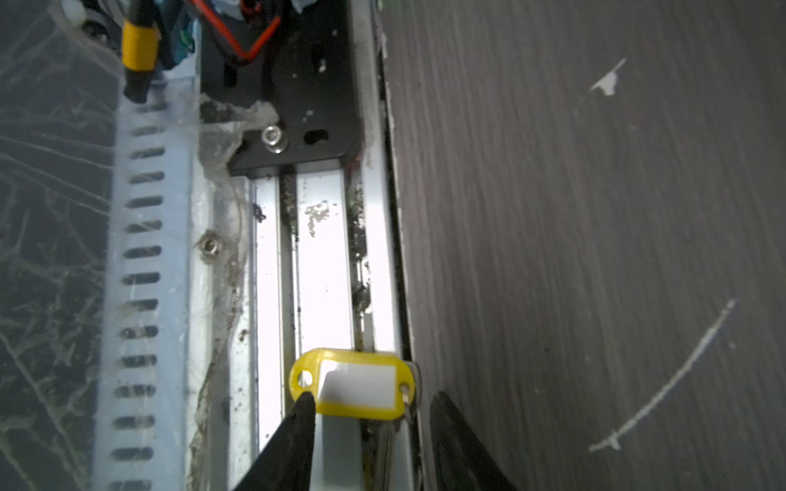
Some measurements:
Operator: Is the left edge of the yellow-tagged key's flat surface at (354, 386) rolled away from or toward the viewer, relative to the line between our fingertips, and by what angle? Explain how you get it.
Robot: Normal (right, down, forward): x=0.02, y=-0.19, z=-0.98
Line between the fingertips: x=1.00, y=0.00, z=0.08
Result: away by 3 deg
